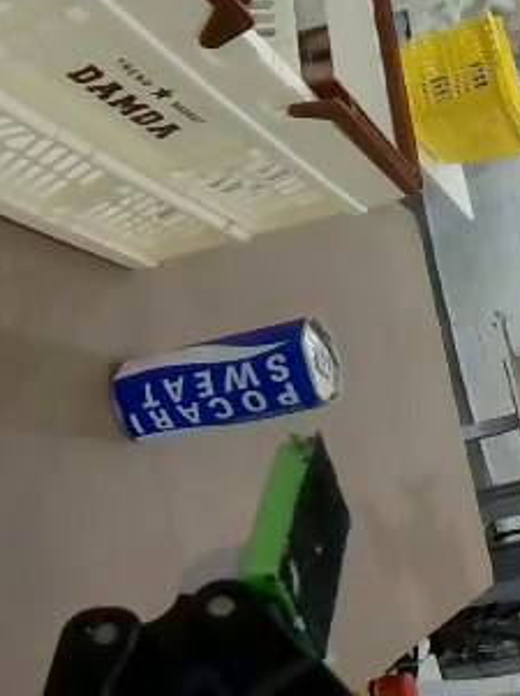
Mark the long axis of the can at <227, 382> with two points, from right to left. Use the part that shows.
<338, 356> and <115, 407>
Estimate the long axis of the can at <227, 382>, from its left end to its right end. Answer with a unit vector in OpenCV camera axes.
[0.89, -0.22, -0.40]
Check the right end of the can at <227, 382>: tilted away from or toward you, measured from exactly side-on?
Toward me
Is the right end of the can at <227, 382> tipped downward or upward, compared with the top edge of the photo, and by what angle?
13° upward
